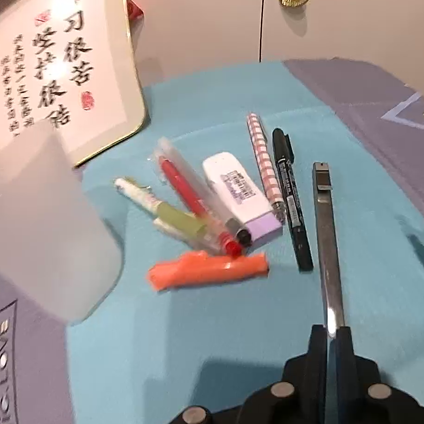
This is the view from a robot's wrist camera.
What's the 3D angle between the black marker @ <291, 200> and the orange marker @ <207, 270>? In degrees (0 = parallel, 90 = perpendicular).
87 degrees
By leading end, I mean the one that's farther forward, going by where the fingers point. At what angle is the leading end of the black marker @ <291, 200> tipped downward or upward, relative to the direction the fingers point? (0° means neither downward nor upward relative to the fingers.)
upward by 45 degrees
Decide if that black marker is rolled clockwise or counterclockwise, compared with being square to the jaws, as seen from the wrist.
counterclockwise
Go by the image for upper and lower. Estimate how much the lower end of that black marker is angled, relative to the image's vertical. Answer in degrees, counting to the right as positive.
11
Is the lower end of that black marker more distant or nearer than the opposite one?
nearer
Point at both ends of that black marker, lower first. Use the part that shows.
<306, 272> and <278, 128>
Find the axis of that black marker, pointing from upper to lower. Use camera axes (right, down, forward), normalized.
x=-0.02, y=0.74, z=-0.67
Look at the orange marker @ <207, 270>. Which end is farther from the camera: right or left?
the left end
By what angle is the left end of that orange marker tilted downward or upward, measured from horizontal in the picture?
downward by 4 degrees
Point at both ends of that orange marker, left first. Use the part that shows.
<146, 274> and <268, 265>
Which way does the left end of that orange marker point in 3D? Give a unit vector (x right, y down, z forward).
x=-0.98, y=0.06, z=0.17
